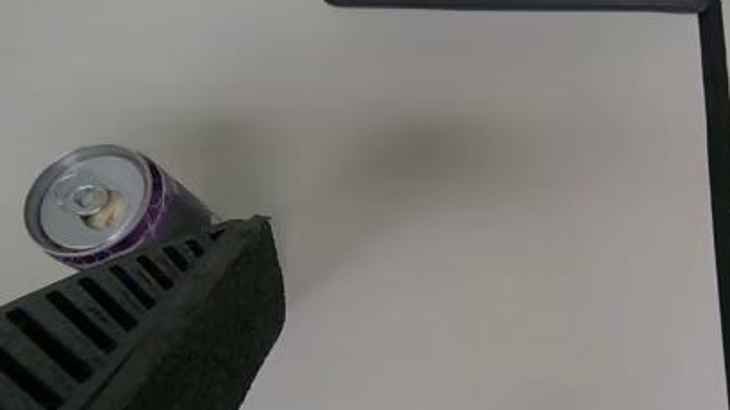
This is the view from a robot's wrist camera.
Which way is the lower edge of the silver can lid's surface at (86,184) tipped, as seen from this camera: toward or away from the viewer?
Toward
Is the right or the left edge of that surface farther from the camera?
Left
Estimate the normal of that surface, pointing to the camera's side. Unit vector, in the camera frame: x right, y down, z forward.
(-0.23, -0.37, -0.90)
